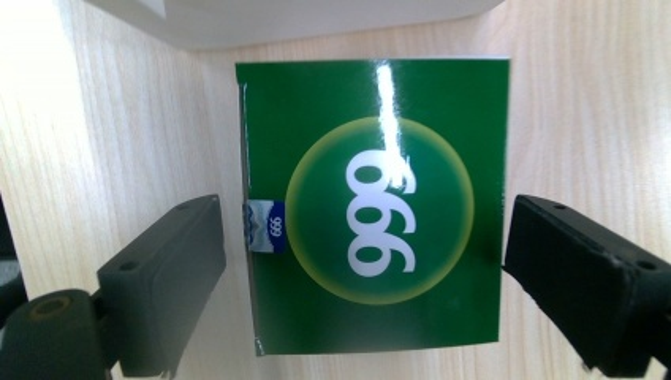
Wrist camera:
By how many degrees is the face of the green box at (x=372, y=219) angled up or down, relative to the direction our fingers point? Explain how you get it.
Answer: Normal (right, down, forward): (0.04, 0.14, -0.99)
Fingers: (-0.01, -0.31, 0.95)
Result: up by 10 degrees
